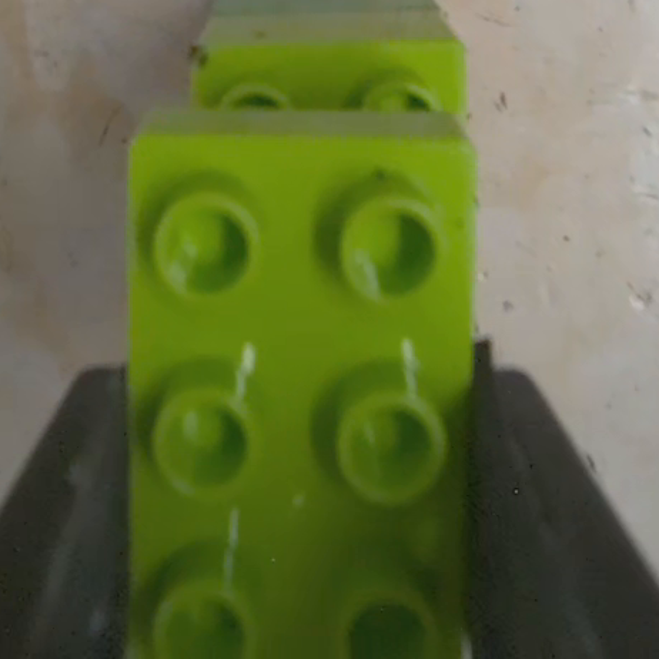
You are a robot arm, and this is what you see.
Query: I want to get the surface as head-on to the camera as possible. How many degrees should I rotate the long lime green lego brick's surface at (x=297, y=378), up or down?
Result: turn it up by 21 degrees
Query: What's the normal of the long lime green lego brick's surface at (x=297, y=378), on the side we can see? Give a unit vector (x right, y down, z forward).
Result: x=0.01, y=0.32, z=-0.95
